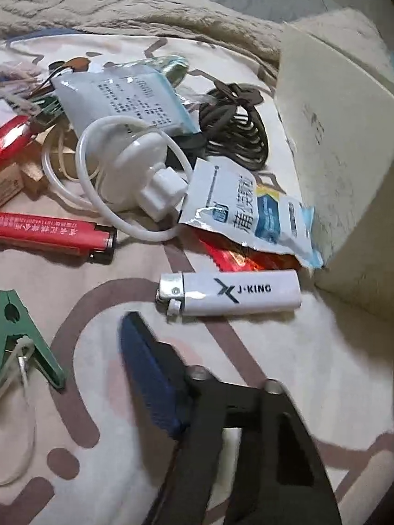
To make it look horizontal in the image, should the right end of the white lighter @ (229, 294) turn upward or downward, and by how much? turn it downward by 3 deg
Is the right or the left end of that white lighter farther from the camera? the right end
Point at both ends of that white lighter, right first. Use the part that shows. (301, 288) and (156, 296)
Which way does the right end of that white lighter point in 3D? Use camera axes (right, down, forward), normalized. [0.97, -0.02, 0.23]
